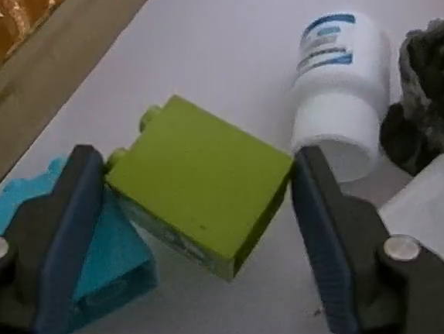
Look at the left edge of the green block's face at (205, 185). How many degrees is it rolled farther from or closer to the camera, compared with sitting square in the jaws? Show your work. Normal (right, down, forward): [-0.04, -0.42, -0.91]
Line between the fingertips: [1.00, 0.00, 0.07]
Result: Farther by 6°
